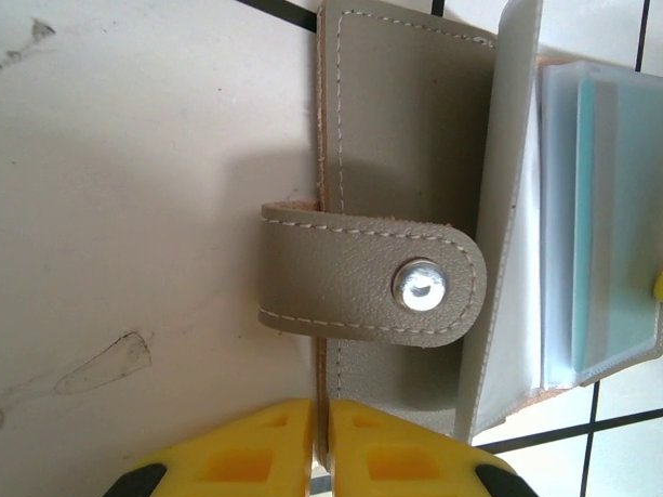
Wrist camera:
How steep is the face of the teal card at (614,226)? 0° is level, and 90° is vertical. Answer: 0 deg
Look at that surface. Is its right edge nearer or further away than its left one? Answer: further away
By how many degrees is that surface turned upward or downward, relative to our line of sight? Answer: down by 5 deg
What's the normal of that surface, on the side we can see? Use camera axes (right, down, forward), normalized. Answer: (0.54, 0.05, -0.84)
